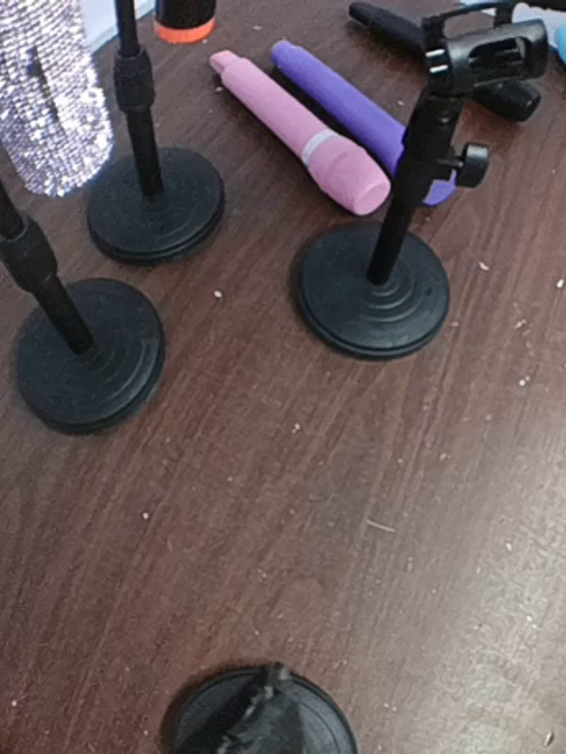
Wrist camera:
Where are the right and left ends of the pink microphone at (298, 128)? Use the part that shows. (379, 206) and (215, 53)
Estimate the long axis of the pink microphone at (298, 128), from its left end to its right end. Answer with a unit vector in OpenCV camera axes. (0.59, 0.72, -0.36)
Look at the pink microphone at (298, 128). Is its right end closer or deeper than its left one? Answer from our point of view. Closer.
